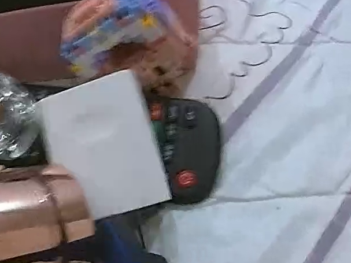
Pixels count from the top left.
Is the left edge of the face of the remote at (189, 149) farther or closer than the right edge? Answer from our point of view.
Closer
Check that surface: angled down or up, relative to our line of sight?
Up
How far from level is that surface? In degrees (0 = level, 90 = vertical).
9°
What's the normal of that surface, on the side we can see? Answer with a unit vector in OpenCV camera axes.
(0.13, -0.47, -0.88)
